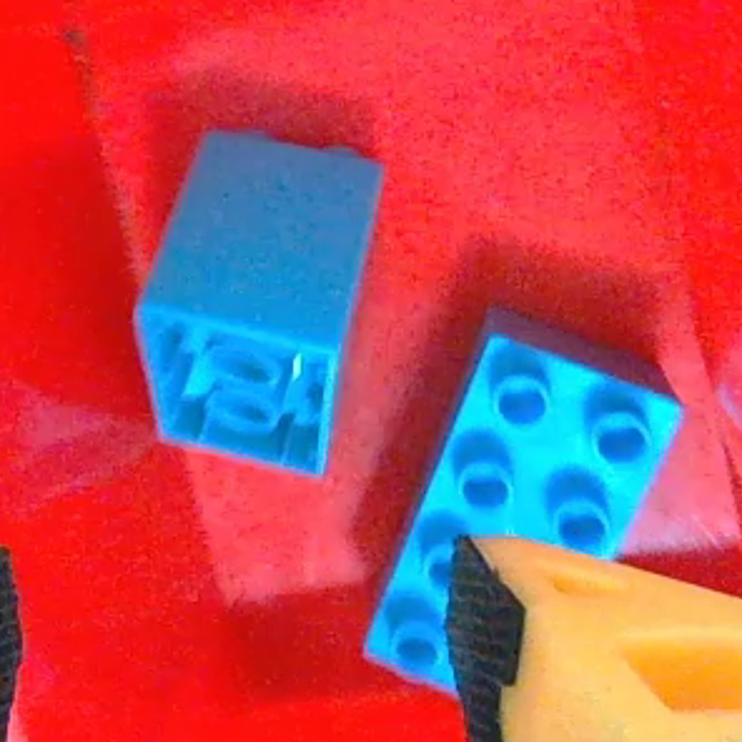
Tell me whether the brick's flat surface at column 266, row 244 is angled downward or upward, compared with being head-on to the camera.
up
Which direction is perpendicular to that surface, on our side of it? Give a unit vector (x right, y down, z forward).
x=0.11, y=-0.47, z=-0.88
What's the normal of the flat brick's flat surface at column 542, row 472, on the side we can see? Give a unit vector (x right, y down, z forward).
x=-0.12, y=0.28, z=-0.95
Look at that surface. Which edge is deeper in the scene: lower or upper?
lower
